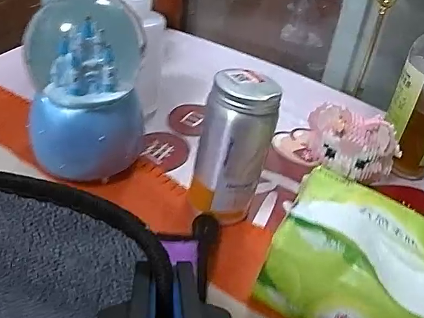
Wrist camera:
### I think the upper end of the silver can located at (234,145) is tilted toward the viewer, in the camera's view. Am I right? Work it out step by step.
Ends: upper (254,70); lower (212,220)
Axis, lower to upper (right, down, forward): [0.22, -0.83, -0.51]
Result: yes

